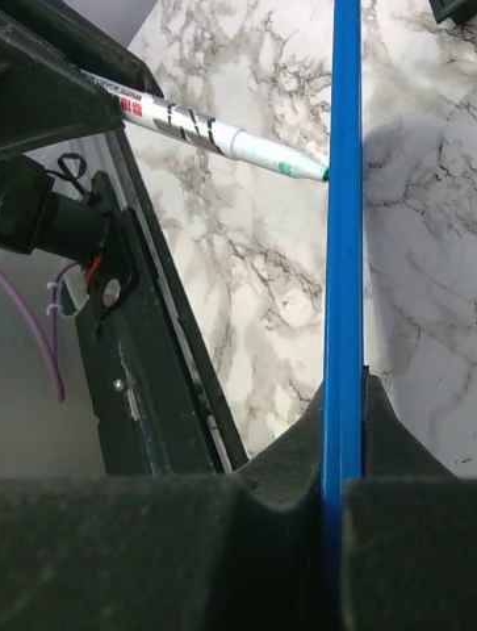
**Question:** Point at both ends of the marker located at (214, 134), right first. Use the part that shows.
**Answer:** (328, 176) and (78, 85)

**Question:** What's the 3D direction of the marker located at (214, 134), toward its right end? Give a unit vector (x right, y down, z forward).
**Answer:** (0.84, 0.38, -0.40)

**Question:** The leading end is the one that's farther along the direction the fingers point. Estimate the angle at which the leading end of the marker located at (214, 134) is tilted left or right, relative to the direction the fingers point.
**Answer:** left by 66 degrees

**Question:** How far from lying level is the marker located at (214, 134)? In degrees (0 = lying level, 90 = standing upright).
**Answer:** 28 degrees

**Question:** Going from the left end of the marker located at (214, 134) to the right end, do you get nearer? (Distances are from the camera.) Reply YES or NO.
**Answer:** YES

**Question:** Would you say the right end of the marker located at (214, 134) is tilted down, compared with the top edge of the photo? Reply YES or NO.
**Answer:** YES

